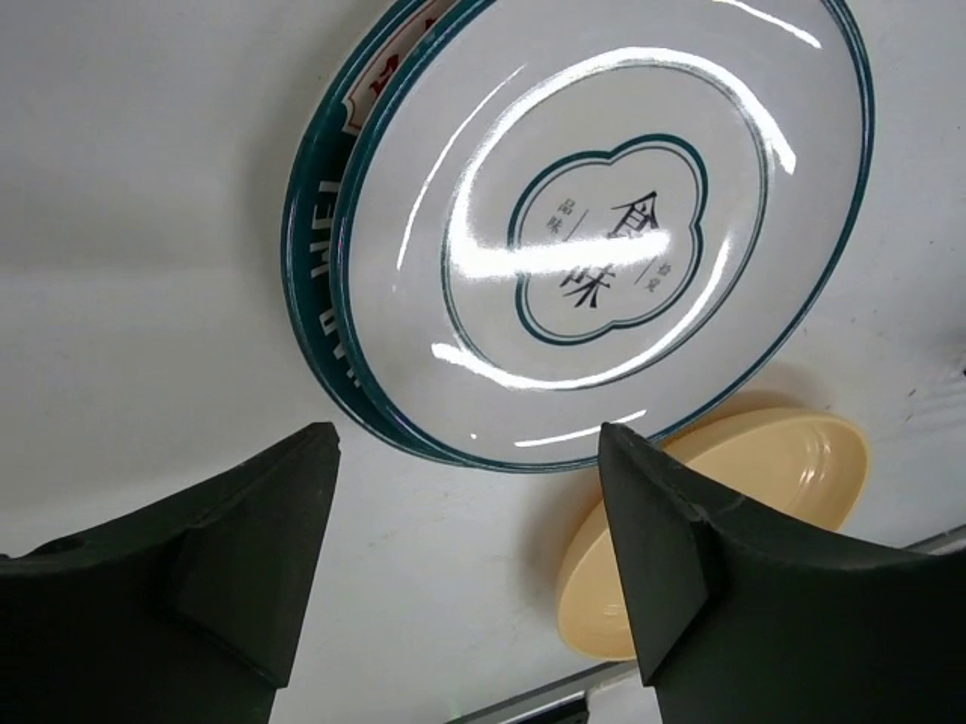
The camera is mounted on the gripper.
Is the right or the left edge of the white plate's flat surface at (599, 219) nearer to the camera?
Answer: the left edge
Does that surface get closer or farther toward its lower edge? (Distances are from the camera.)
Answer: farther
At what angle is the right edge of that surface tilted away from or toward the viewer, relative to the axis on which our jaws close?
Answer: 21° away from the viewer
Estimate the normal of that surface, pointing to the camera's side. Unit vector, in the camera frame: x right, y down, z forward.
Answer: x=0.36, y=0.54, z=-0.76
